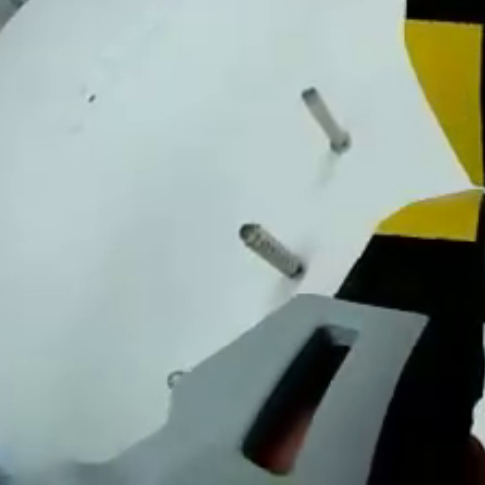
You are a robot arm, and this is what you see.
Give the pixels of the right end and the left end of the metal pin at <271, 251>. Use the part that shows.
<302, 274> and <242, 226>
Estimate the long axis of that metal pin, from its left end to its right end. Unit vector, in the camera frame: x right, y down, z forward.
(0.54, 0.41, 0.74)
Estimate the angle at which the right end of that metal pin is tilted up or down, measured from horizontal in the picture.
down by 38 deg
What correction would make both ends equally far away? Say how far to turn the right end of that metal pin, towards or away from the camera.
turn it towards the camera by 51 deg
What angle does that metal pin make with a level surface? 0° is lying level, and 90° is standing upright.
88 deg
